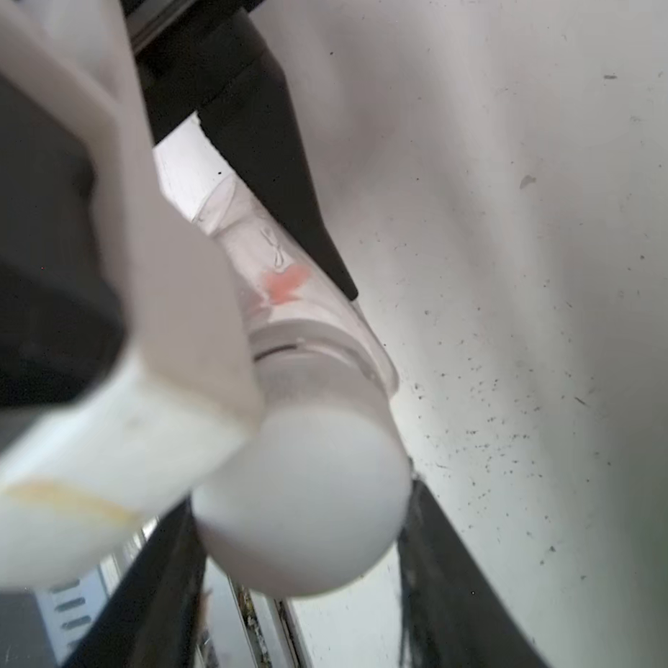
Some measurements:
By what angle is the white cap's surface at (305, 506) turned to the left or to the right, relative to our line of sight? Right by 6°
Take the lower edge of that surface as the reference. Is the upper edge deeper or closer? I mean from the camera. Closer
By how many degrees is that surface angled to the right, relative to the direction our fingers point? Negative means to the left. 5
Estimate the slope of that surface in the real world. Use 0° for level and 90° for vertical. 14°
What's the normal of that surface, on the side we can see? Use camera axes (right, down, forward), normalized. (0.14, 0.42, -0.90)
